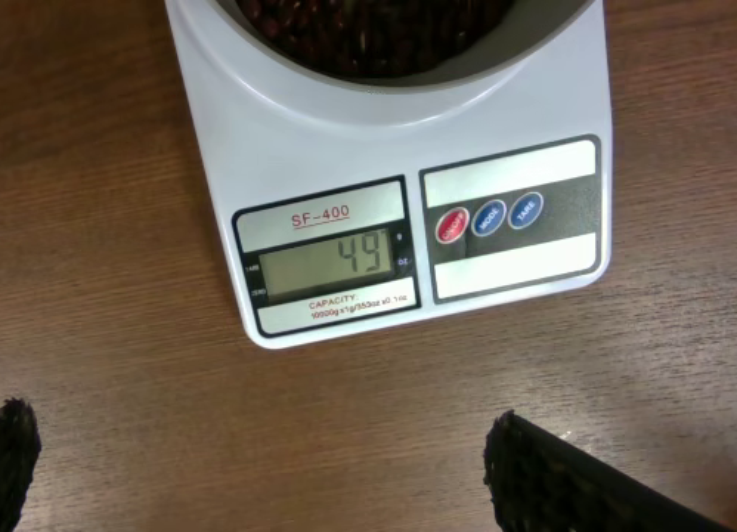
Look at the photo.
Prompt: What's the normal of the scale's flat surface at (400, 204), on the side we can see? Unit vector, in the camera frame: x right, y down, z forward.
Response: (0.19, 0.28, -0.94)

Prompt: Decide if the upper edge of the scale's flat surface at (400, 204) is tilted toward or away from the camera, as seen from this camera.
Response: Toward the camera

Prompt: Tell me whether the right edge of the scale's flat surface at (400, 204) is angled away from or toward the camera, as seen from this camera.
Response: Away from the camera

